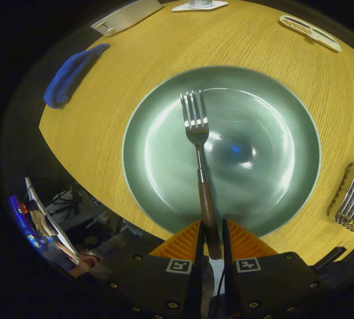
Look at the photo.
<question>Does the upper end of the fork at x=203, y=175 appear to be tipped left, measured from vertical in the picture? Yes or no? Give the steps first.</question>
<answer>Ends: upper x=192, y=91; lower x=216, y=259
Result: Yes.</answer>
